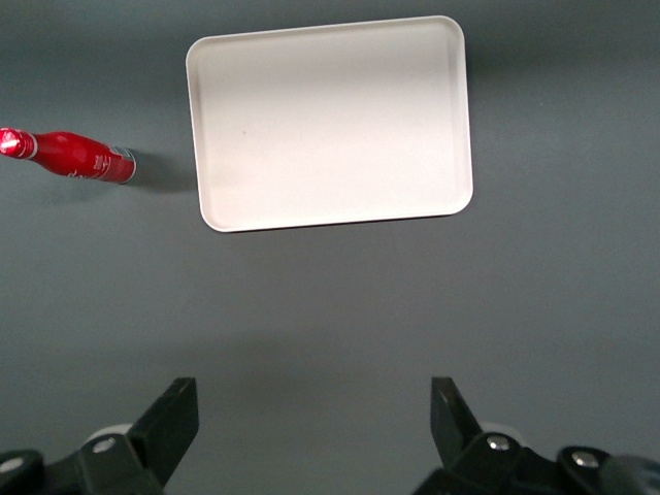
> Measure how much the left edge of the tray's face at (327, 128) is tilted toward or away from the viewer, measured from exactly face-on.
3° away
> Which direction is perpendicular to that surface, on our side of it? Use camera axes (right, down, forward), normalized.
(-0.04, 0.07, -1.00)
